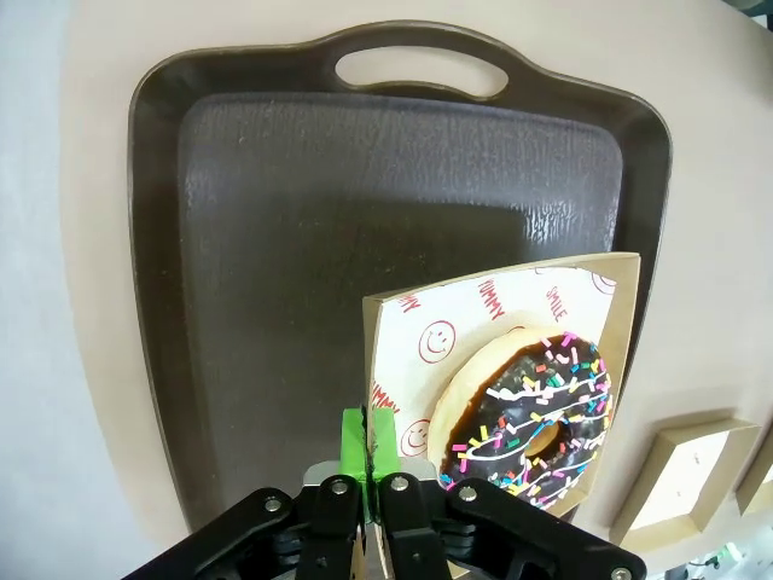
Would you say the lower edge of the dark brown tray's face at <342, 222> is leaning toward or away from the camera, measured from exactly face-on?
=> Away.
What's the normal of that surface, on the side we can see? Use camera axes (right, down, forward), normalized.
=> [0.10, 0.31, -0.95]
